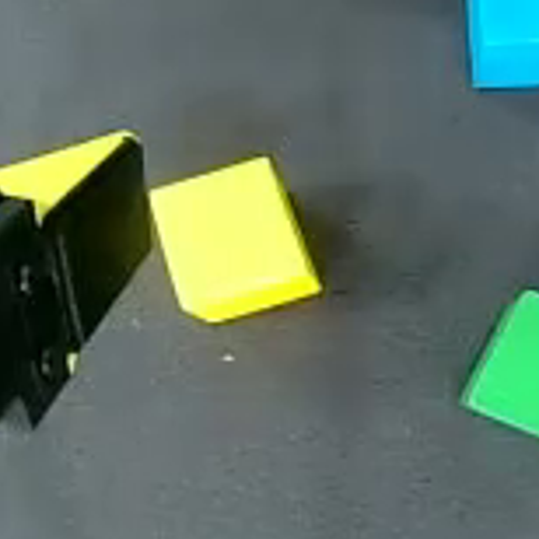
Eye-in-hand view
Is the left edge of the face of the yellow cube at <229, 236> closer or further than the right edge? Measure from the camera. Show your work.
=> Normal (right, down, forward): [-0.16, -0.17, -0.97]
Result: further
